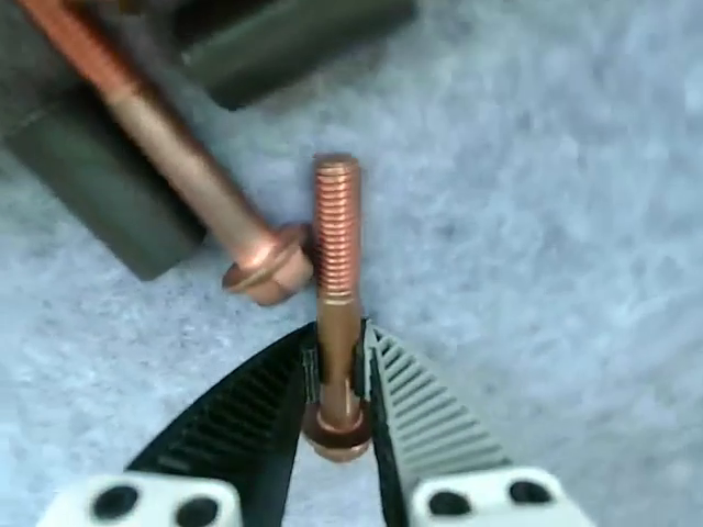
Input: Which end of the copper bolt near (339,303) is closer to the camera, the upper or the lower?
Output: the upper end
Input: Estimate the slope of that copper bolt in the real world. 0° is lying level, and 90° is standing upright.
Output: 2 degrees
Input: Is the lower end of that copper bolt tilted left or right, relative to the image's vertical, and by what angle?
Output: 0 degrees
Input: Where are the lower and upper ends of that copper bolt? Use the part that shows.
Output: (338,461) and (339,154)
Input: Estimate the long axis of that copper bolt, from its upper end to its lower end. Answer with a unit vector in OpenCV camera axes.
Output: [-0.01, 0.85, 0.52]
